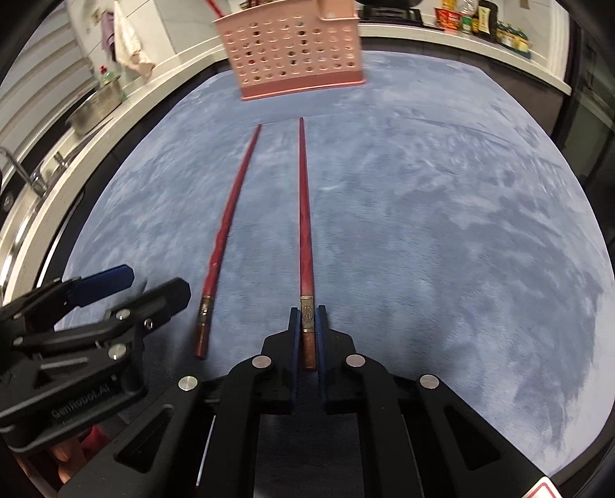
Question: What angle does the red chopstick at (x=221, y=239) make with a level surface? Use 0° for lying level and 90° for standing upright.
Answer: 0°

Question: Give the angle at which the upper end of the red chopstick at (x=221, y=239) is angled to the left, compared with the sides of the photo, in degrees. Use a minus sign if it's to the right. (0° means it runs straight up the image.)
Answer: -15

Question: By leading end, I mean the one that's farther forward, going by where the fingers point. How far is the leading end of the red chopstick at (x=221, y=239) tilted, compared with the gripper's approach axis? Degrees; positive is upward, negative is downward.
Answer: 46

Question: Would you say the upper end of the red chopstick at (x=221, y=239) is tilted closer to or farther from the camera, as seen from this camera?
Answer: farther

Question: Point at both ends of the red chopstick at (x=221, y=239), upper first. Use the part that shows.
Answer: (x=260, y=124) and (x=198, y=358)

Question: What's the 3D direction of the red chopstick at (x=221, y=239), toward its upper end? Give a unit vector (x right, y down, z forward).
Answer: x=0.05, y=-0.86, z=0.51

